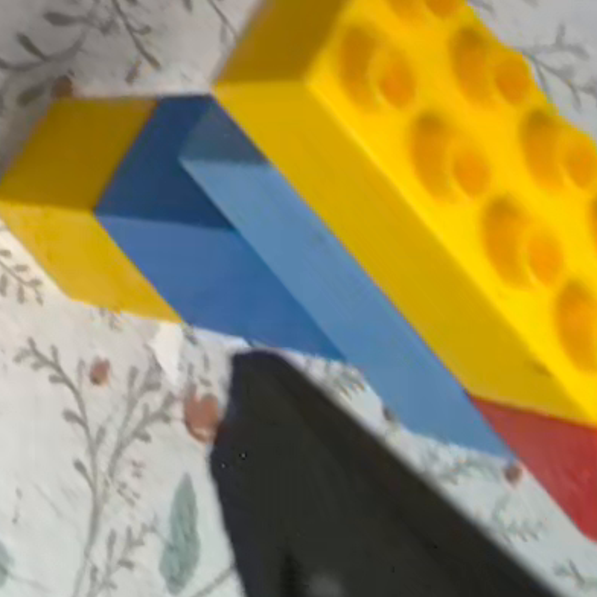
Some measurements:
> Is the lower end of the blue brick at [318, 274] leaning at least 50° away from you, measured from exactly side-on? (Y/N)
N
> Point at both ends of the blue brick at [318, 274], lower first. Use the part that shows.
[489, 469] and [178, 114]
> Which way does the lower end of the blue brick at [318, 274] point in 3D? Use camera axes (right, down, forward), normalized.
[0.54, 0.62, 0.58]
